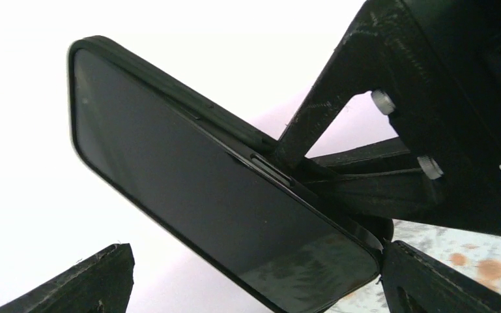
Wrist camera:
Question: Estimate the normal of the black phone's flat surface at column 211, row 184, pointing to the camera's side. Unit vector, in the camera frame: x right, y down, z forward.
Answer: x=-0.43, y=0.47, z=-0.77

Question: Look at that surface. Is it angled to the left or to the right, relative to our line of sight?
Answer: left

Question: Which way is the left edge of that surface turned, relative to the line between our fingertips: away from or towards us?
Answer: away

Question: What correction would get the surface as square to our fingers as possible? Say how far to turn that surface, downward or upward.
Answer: turn it 6° up

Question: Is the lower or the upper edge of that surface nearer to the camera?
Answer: upper

